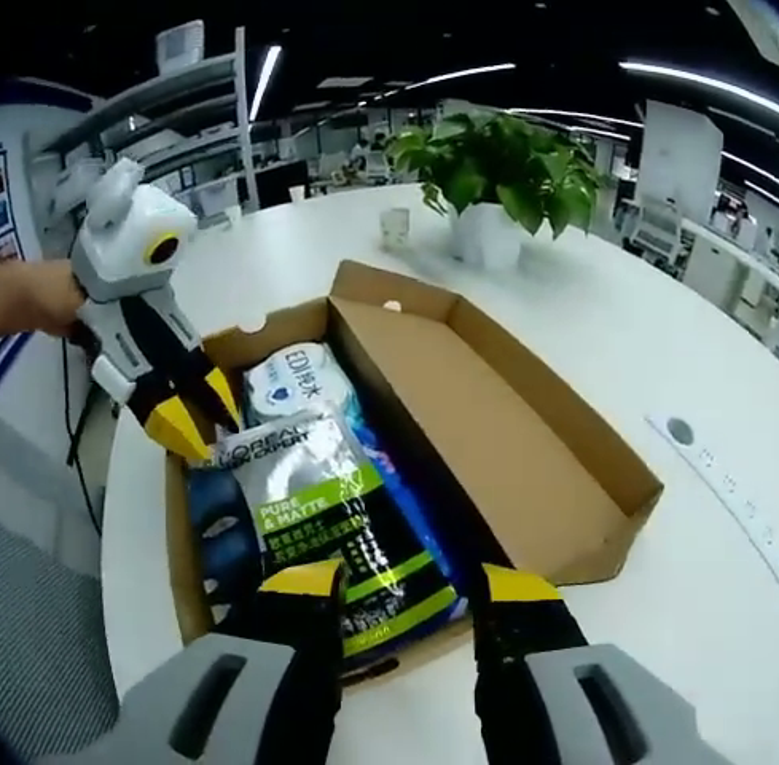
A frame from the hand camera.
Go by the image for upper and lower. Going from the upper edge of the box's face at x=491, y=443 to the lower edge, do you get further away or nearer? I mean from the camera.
nearer
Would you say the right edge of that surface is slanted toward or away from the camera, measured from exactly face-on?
away from the camera
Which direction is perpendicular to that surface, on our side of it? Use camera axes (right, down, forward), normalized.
x=0.40, y=-0.80, z=-0.45
